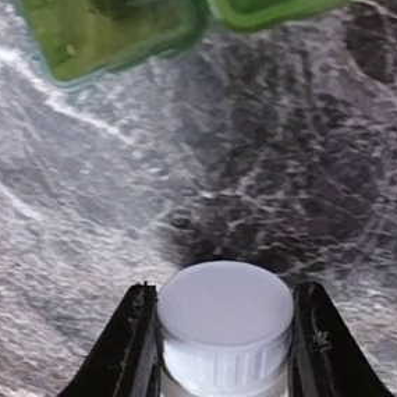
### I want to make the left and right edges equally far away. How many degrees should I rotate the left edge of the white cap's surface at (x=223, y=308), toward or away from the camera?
Turn it 1 degree toward the camera

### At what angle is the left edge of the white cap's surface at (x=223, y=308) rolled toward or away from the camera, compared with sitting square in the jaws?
0 degrees

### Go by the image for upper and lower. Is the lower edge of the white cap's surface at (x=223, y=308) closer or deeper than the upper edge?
Closer

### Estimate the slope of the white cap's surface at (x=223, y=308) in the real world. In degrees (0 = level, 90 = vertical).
89 degrees

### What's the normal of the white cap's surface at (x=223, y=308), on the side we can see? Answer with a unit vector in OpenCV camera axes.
x=-0.03, y=-0.85, z=-0.52

